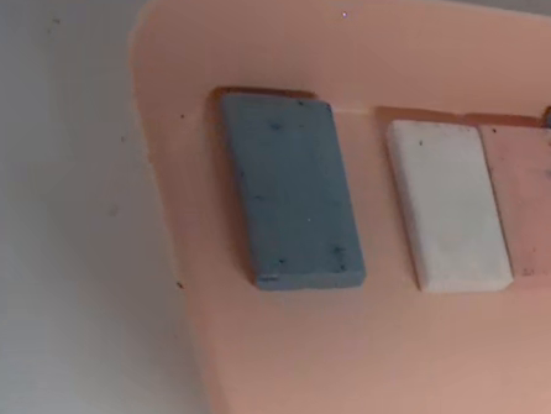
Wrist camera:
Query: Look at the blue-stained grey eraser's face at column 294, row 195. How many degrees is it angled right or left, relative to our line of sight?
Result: 9 degrees right
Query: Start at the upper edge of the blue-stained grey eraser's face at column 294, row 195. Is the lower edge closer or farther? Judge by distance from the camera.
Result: closer
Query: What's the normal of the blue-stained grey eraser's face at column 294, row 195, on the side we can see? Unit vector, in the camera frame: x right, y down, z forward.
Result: x=0.12, y=-0.38, z=-0.92
